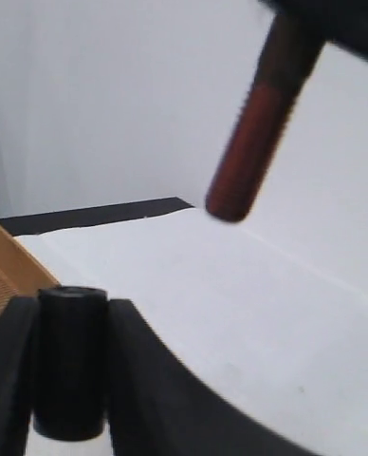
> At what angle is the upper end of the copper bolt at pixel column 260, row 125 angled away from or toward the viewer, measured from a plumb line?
Toward by 6°.
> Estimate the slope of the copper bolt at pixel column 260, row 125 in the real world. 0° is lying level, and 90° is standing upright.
84°.
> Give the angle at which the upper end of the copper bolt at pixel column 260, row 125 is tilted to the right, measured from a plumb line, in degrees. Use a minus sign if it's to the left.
0
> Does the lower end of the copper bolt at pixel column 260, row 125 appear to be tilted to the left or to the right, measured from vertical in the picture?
Left.
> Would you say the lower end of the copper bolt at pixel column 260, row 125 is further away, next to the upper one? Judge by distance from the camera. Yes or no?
Yes.
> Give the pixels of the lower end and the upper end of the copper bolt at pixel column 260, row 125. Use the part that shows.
column 222, row 220 and column 304, row 18
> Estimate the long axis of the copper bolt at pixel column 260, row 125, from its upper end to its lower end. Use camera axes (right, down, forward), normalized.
(-0.30, 0.84, 0.46)
